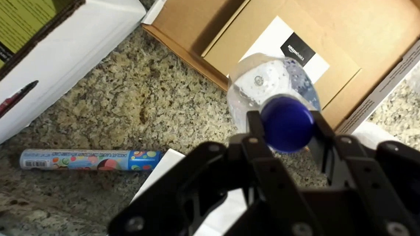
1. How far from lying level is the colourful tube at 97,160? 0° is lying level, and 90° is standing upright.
1 degree
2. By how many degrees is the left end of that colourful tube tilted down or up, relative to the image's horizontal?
0 degrees
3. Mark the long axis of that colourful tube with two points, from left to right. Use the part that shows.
19,159 and 161,160
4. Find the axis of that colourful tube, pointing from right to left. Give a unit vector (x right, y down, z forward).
x=-1.00, y=-0.03, z=-0.05
